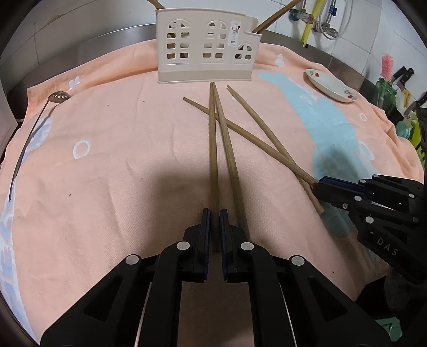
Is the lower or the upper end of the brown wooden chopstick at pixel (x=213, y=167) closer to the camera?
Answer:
lower
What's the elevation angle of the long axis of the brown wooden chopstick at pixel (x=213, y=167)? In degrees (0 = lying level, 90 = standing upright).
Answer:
1°
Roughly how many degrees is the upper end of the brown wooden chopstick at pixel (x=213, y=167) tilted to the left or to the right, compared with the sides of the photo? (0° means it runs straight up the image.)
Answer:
2° left
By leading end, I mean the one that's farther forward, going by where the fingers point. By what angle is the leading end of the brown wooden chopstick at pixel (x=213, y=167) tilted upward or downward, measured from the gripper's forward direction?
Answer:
40° up
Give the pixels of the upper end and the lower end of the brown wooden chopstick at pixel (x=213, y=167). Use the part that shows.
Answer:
(x=211, y=83) and (x=216, y=251)
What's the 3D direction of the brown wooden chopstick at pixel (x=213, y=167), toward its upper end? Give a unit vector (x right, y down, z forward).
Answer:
(-0.02, -0.83, 0.56)
